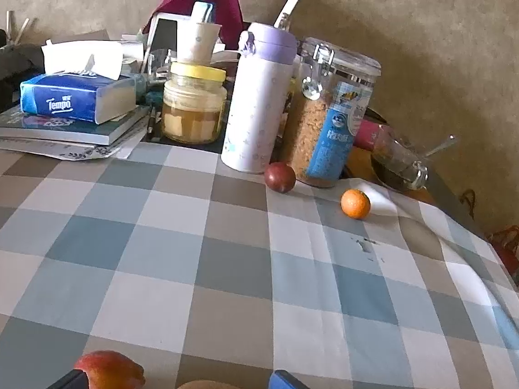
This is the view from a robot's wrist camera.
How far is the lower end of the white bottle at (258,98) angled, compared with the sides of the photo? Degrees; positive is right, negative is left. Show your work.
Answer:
Ends: lower (243,171); upper (272,26)
Result: -11
